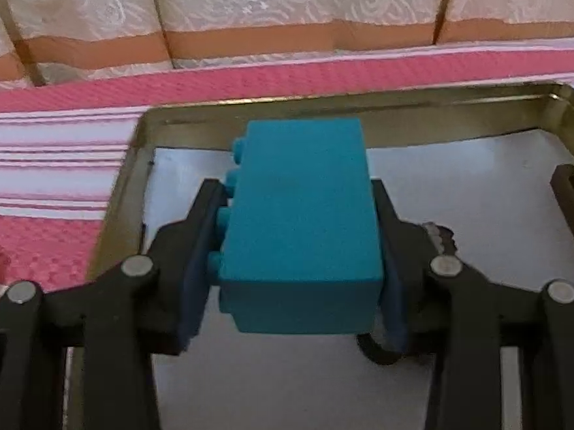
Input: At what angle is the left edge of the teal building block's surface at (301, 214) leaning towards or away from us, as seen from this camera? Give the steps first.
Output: Normal (right, down, forward): x=-0.05, y=-0.64, z=-0.77
Result: 2° away
